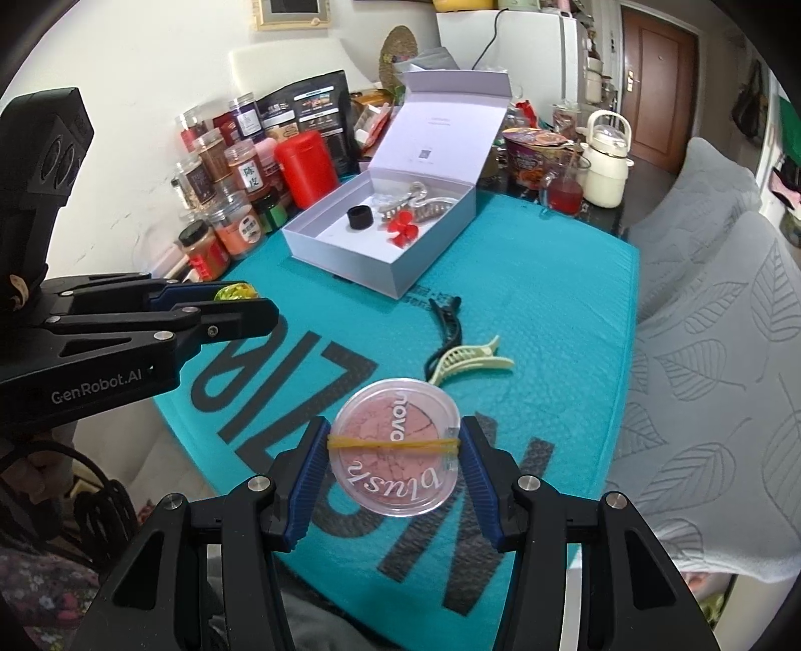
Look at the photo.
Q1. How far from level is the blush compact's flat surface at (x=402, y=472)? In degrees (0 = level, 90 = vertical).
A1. 11 degrees

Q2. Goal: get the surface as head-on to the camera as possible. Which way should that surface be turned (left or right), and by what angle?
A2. 0 degrees

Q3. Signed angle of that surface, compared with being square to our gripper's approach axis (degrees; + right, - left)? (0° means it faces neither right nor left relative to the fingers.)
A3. -2

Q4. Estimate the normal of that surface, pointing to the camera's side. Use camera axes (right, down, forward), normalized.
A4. [-0.01, -0.54, -0.84]

